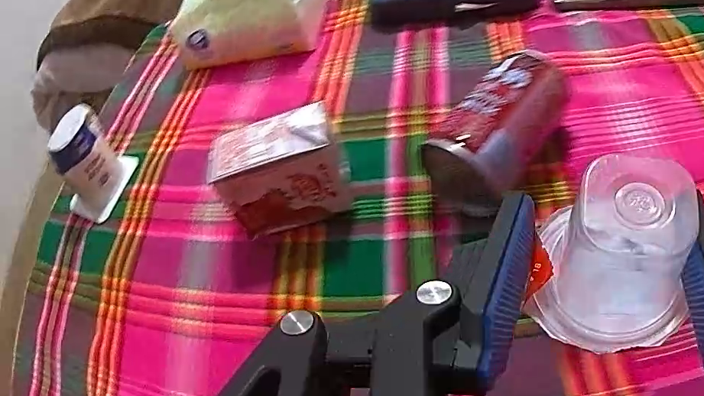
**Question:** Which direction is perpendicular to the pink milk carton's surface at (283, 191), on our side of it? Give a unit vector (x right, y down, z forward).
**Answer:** (0.13, 0.72, -0.68)

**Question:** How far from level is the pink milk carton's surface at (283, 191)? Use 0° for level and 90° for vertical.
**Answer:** 87°.

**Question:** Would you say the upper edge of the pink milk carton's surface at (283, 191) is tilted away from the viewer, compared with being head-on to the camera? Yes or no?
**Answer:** No.

